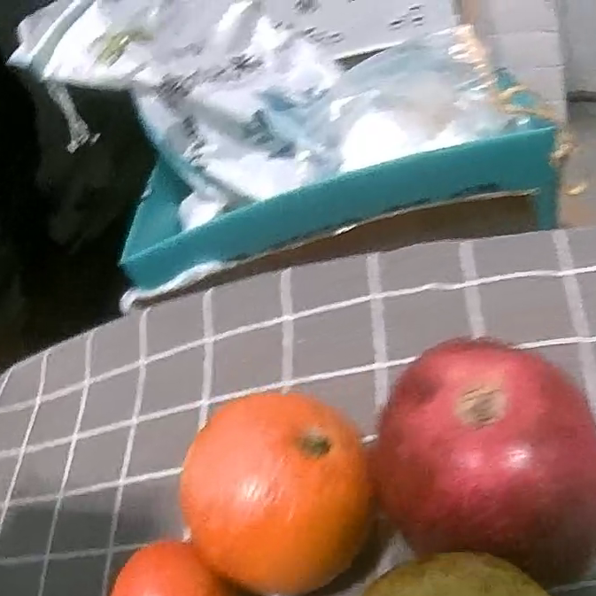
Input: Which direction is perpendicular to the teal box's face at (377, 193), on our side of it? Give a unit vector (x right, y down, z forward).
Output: x=0.02, y=0.56, z=-0.83
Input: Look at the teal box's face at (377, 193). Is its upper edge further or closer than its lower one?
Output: Closer.
